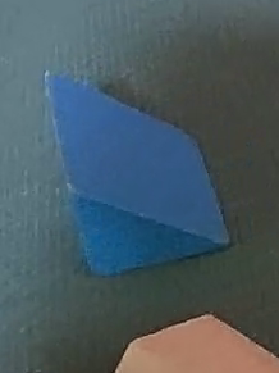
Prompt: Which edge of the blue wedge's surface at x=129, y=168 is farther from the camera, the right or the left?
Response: right

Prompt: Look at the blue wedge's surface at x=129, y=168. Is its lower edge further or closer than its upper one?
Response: closer

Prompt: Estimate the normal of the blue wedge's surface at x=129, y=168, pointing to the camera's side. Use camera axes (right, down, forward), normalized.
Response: x=0.63, y=-0.59, z=-0.51

